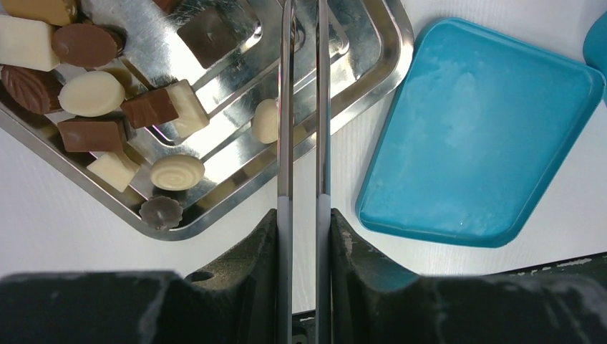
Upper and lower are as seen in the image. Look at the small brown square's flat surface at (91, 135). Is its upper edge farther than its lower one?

No

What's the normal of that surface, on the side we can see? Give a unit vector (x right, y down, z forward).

[0.14, 0.43, -0.89]

